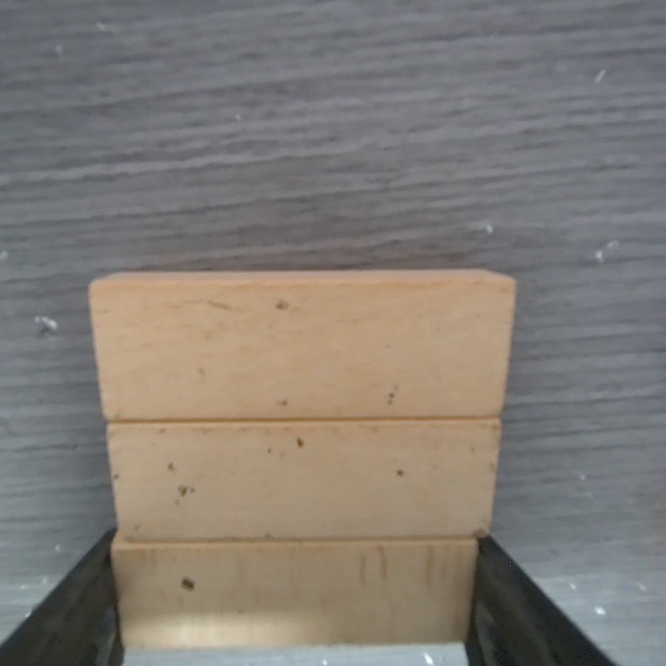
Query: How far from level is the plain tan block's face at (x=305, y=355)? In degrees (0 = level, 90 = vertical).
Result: 0°
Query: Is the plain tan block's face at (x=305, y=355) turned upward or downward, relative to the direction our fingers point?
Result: Up
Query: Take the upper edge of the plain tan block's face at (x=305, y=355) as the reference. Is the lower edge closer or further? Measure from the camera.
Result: Further
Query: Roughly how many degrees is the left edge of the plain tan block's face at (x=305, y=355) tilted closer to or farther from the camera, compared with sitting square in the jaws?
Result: Farther by 1°
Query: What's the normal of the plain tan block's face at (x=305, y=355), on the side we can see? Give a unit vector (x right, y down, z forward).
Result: x=0.11, y=0.24, z=-0.96
